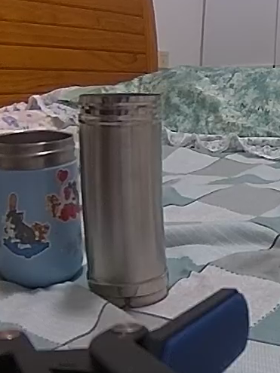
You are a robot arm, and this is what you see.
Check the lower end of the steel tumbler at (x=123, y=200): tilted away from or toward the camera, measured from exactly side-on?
Away.

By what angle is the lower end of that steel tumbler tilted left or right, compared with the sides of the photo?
4 degrees right.

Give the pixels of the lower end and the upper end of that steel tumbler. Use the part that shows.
(x=134, y=307) and (x=121, y=93)

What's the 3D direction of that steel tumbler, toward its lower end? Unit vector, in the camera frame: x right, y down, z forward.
(0.05, 0.99, 0.13)

